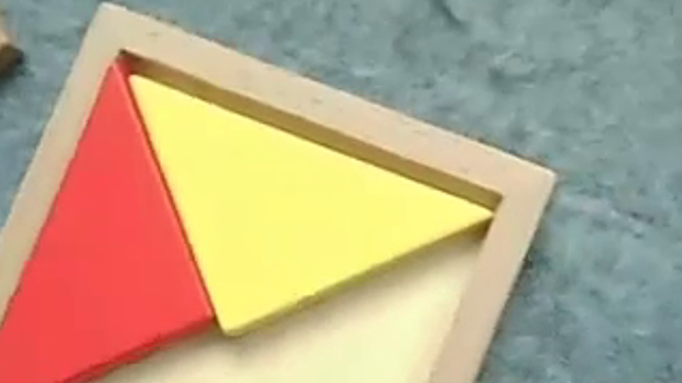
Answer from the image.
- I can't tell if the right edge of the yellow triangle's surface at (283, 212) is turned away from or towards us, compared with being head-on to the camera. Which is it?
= Towards
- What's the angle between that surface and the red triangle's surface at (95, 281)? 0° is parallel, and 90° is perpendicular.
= 1 degree
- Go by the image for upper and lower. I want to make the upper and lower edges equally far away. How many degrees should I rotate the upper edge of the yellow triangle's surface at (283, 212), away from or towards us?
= Turn it towards us by 12 degrees
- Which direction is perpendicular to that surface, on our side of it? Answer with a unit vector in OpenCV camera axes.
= (-0.21, -0.22, -0.95)
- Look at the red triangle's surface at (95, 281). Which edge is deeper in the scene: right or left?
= Left
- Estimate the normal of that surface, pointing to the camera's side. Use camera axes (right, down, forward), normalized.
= (-0.22, -0.20, -0.95)
